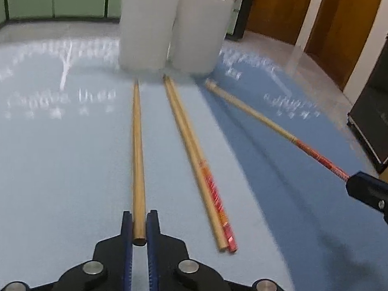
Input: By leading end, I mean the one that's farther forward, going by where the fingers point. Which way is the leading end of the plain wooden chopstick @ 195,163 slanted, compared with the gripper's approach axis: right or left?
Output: left
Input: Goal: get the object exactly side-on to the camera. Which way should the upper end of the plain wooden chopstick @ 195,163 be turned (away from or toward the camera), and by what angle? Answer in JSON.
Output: {"turn": "toward", "degrees": 42}
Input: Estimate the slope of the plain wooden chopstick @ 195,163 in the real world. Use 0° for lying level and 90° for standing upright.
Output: 1°
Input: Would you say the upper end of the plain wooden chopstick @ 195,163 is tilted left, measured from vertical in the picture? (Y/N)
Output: Y
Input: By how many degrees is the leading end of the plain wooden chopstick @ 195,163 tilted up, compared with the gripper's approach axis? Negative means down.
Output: 33
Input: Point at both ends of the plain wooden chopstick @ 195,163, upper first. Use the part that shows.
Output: 164,77 and 222,251
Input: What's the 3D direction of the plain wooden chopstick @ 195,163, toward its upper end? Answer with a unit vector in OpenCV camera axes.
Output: x=-0.27, y=-0.72, z=0.64
